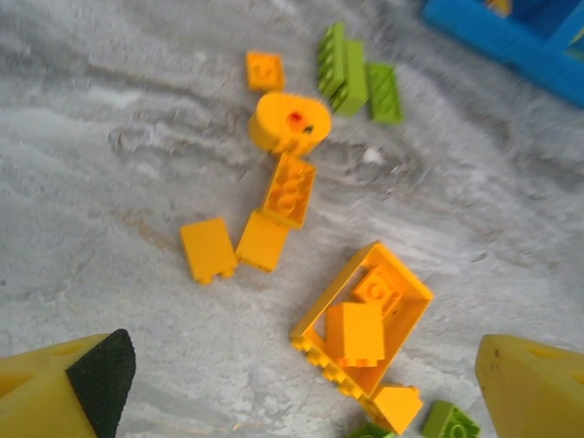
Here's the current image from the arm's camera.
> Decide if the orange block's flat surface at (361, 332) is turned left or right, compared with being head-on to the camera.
Right.
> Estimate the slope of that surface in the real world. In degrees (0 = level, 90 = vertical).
5°.
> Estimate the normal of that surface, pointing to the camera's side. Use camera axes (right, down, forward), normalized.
x=0.30, y=-0.36, z=-0.88
